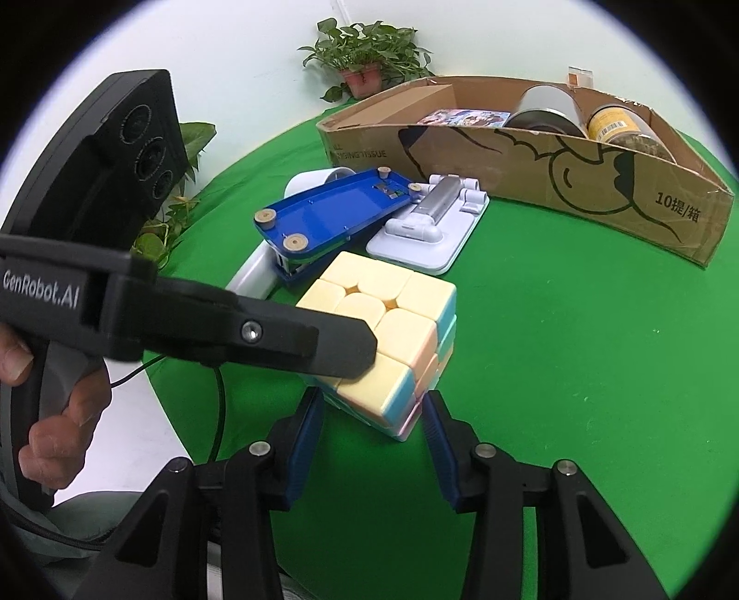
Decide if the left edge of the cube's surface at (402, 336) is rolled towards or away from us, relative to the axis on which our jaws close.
away
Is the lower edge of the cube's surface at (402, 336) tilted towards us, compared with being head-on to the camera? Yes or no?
yes
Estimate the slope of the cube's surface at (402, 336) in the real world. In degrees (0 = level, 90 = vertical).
8°
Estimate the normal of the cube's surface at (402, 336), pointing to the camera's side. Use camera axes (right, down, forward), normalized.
[-0.23, -0.55, -0.81]
